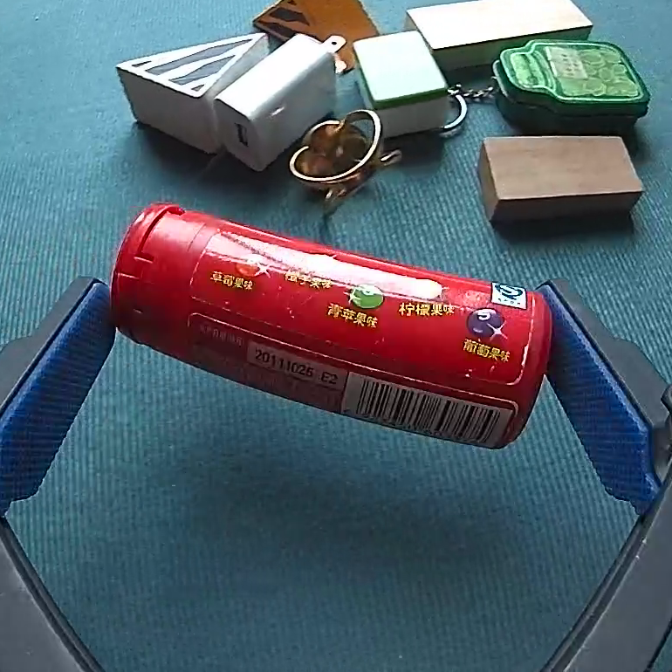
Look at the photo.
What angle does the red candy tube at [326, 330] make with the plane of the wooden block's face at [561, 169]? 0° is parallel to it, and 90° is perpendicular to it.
2°

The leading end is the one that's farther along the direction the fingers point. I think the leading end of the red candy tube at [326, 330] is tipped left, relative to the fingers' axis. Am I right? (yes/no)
yes

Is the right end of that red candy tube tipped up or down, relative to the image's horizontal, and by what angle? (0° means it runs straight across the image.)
15° down

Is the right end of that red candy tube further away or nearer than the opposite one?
nearer

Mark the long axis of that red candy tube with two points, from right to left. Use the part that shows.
[543, 378] and [115, 260]

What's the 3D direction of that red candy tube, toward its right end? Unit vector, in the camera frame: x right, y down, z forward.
x=0.96, y=0.27, z=-0.11

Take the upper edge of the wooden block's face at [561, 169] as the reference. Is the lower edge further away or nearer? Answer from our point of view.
nearer

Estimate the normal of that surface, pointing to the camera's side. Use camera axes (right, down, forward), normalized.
x=0.03, y=-0.34, z=-0.94

